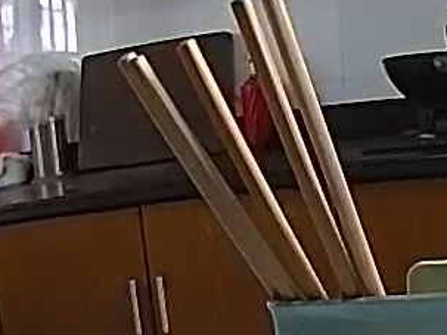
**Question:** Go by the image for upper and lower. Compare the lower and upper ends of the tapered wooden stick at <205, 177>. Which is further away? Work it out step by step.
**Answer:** Ends: upper <125, 54>; lower <288, 299>
Axis, lower to upper (right, down, forward): (-0.54, -0.80, -0.26)
Result: Lower

